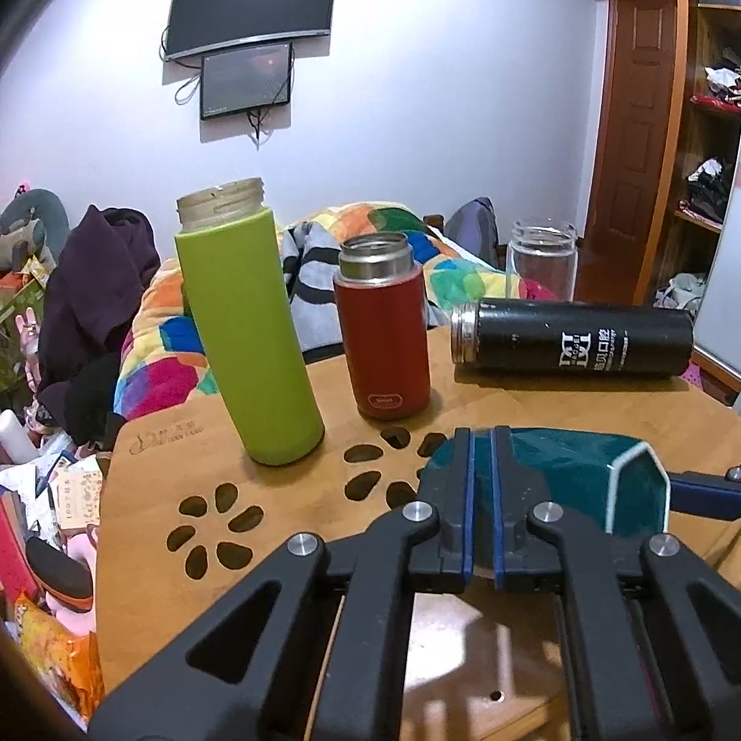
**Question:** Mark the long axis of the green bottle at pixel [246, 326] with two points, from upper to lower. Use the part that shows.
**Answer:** [220, 186] and [294, 461]

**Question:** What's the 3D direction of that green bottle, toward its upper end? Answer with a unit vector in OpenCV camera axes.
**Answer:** x=-0.14, y=-0.84, z=-0.53

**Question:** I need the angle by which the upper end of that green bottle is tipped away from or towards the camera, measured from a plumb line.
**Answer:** 0 degrees

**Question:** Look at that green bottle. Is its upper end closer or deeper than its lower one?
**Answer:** closer

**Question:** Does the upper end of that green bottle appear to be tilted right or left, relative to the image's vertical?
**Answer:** left

